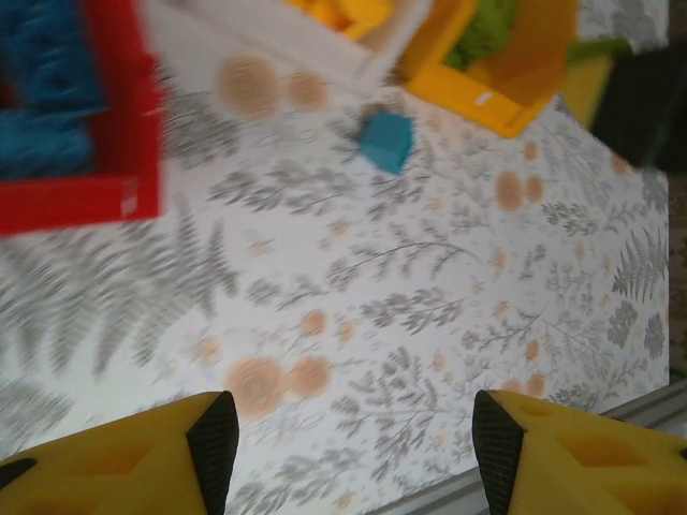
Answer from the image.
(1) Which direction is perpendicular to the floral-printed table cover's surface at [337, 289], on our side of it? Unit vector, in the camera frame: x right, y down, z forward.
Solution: x=0.51, y=0.01, z=-0.86
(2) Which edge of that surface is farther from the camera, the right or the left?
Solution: right
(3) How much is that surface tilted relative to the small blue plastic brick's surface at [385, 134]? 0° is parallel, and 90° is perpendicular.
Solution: 49°
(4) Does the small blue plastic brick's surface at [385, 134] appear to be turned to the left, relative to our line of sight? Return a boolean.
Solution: true
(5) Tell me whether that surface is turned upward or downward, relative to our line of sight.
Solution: up
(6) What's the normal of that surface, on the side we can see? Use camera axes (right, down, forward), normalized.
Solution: x=-0.23, y=-0.34, z=-0.91
